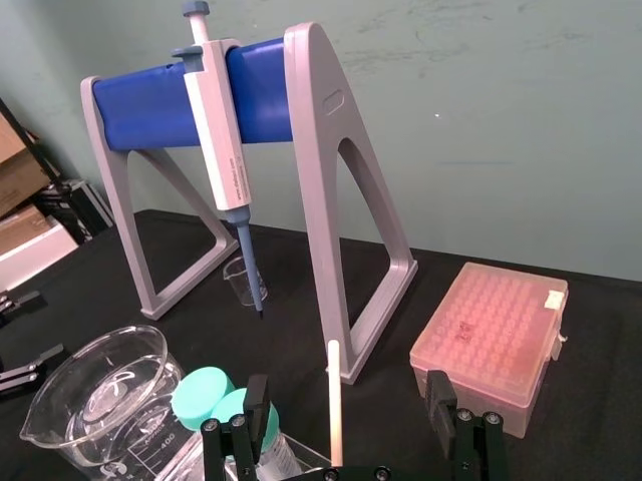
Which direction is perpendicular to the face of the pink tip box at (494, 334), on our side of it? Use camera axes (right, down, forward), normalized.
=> x=-0.26, y=-0.79, z=-0.55
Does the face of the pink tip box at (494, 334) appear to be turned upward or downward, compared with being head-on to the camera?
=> Up.
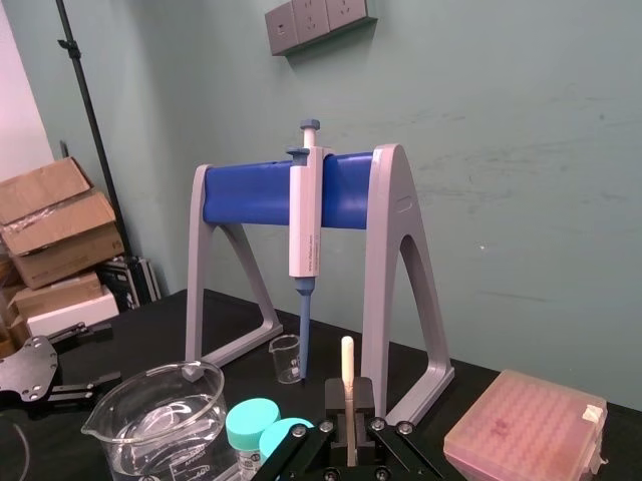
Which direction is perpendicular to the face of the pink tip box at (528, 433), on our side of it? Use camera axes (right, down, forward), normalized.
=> x=-0.13, y=-0.96, z=-0.26
